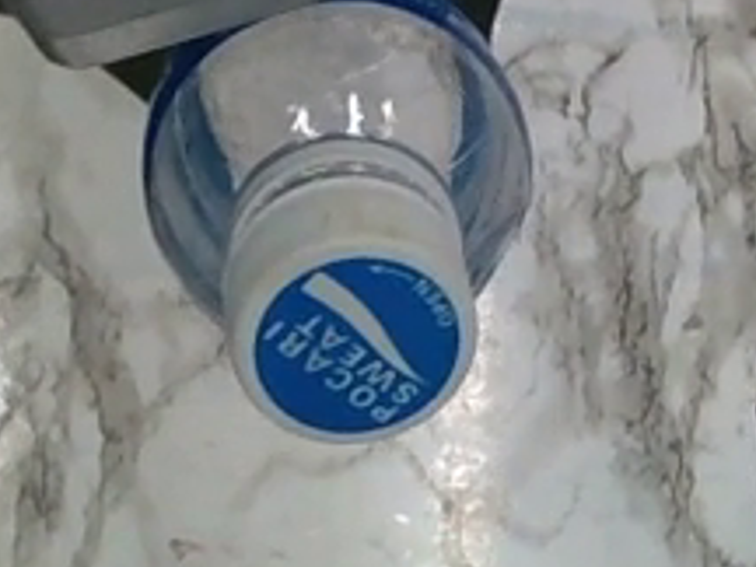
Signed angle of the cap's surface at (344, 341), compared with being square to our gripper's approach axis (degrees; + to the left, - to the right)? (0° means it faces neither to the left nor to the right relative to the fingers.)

-7

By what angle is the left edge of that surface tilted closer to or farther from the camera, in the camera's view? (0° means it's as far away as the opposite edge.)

5° closer

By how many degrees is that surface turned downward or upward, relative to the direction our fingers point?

23° up

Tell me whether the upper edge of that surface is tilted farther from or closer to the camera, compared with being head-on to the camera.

Closer

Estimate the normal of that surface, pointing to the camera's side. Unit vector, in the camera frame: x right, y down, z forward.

[0.09, 0.51, -0.86]

